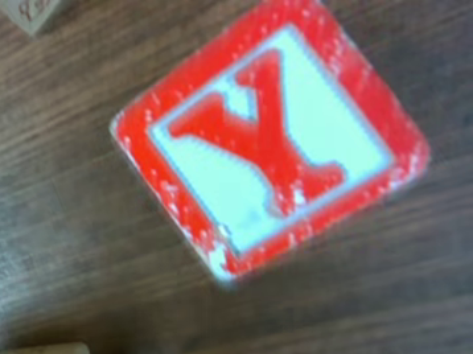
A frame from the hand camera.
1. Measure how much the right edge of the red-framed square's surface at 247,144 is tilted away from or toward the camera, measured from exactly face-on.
4 degrees away from the camera
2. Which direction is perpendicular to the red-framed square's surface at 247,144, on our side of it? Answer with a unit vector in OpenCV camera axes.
(0.05, 0.03, -1.00)
